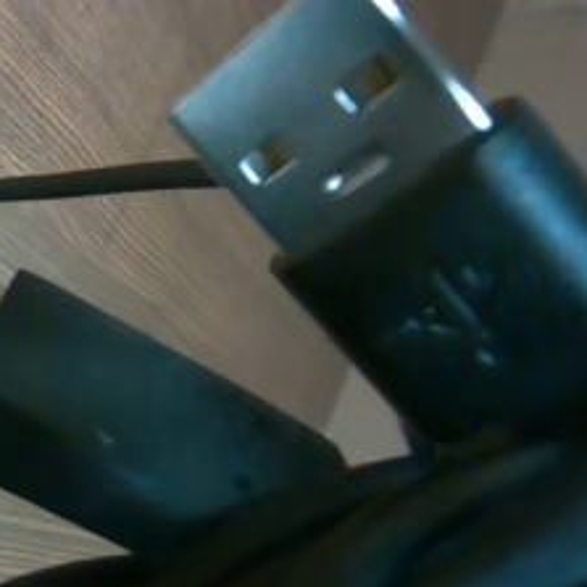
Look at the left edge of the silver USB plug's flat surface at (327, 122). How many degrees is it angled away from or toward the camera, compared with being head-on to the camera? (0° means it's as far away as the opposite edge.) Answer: Toward by 8 degrees.
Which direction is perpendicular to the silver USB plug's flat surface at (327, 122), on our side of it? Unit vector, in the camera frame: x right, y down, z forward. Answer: x=0.12, y=0.16, z=-0.98
